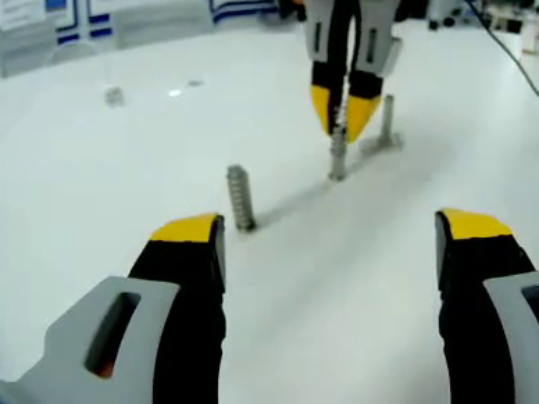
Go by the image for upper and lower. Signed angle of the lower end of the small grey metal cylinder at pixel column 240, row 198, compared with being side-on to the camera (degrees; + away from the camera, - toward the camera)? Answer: 40
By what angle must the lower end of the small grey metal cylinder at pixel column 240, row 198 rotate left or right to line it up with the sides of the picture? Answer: turn it left by 9 deg
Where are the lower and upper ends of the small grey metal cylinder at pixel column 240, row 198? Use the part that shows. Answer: column 246, row 231 and column 236, row 165
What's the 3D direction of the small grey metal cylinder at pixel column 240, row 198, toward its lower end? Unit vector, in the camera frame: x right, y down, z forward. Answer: (0.06, 0.75, 0.65)
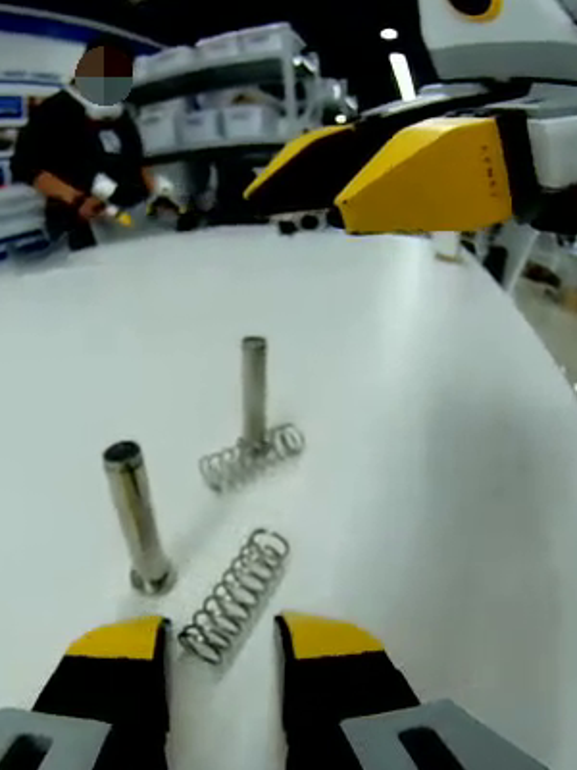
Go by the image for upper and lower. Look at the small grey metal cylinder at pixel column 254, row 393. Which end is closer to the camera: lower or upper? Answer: upper
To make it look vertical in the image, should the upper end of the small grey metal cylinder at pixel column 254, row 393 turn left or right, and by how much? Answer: 0 deg
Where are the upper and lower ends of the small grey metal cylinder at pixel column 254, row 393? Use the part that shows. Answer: column 254, row 337 and column 254, row 449
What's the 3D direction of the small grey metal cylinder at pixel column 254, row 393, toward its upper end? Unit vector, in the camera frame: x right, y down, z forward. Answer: (0.05, -0.90, -0.44)
